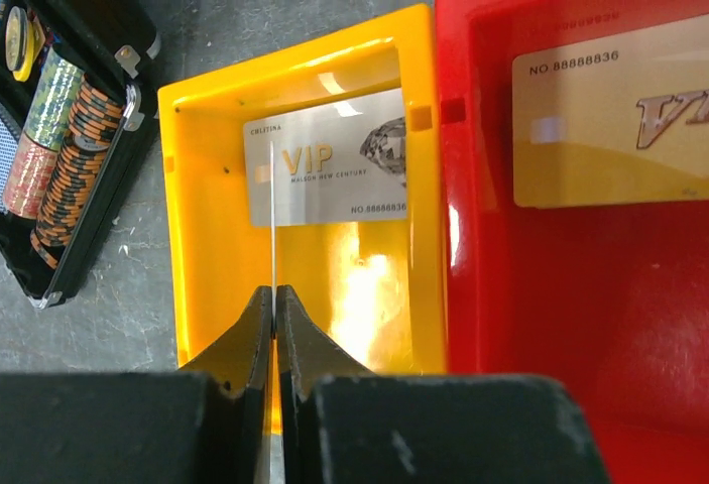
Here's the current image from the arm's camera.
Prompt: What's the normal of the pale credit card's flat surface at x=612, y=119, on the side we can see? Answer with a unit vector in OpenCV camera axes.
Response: (-0.40, 0.09, -0.91)

